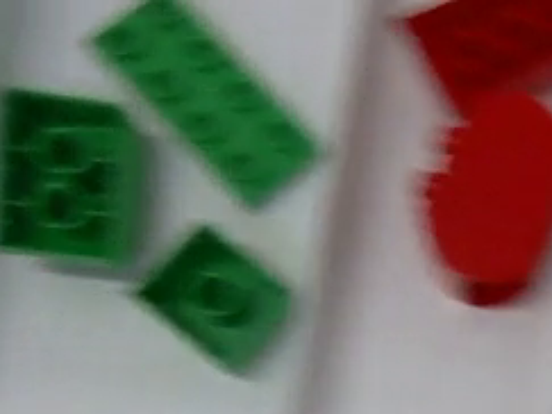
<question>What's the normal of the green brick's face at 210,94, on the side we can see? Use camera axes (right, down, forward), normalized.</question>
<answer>(-0.22, -0.30, -0.93)</answer>
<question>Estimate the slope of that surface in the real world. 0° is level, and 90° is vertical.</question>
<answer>3°</answer>
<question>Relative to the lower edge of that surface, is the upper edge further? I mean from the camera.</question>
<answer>Yes</answer>
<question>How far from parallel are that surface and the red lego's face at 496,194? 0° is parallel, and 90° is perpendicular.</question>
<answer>3°</answer>
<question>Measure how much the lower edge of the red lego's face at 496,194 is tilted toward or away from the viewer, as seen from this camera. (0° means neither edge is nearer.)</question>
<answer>21° toward</answer>
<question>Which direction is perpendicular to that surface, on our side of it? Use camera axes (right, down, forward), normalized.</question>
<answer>(-0.19, -0.34, -0.92)</answer>
